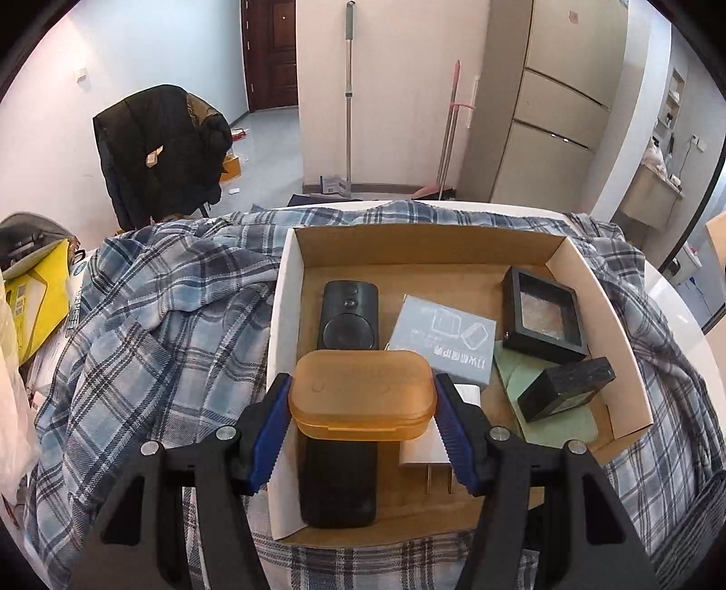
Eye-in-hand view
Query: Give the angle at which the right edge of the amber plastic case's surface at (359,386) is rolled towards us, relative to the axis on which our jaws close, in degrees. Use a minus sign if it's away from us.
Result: 3
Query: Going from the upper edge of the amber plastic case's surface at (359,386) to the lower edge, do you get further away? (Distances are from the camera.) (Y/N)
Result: N
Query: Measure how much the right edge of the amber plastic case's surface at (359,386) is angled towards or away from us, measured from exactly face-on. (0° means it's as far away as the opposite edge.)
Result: towards us by 3 degrees
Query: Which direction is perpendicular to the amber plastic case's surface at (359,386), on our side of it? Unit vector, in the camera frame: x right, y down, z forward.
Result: [-0.03, -0.78, -0.63]
